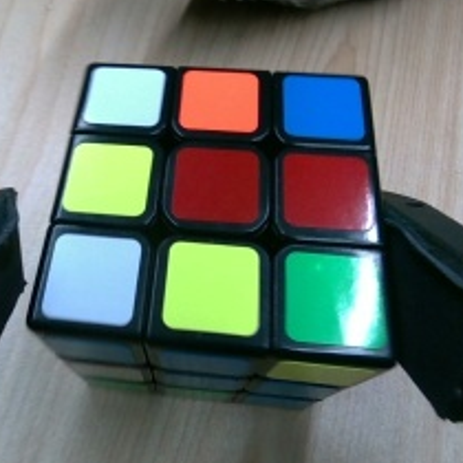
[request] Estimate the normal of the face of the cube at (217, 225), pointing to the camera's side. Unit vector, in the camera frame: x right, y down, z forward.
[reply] x=0.13, y=-0.43, z=-0.89
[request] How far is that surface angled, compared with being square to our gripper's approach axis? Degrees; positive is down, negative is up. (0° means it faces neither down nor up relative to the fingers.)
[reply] -43
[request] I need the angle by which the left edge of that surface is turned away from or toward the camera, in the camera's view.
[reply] Toward the camera by 6°
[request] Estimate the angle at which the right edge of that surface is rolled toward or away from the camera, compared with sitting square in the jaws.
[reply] Toward the camera by 1°
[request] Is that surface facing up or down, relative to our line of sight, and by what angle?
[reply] Up by 26°
